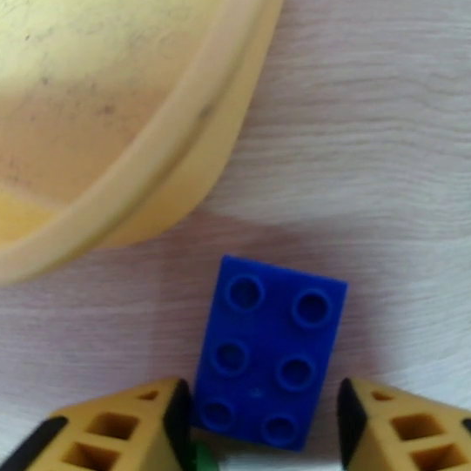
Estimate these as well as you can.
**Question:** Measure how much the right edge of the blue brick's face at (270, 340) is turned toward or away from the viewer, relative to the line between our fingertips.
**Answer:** 7 deg toward

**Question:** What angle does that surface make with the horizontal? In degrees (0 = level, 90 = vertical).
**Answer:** 4 deg

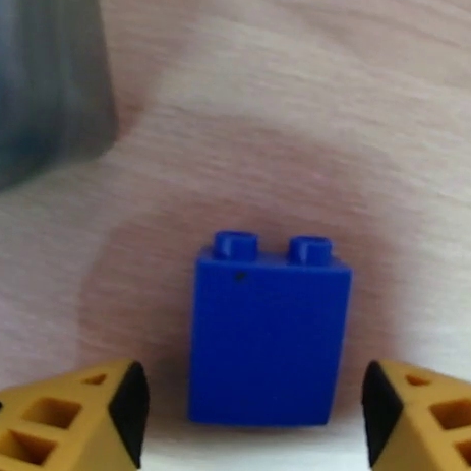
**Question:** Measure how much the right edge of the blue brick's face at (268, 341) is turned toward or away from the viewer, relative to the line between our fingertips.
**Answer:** 1 deg away

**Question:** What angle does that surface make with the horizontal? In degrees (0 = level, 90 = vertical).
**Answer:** 2 deg

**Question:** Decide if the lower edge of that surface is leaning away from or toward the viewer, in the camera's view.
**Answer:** away

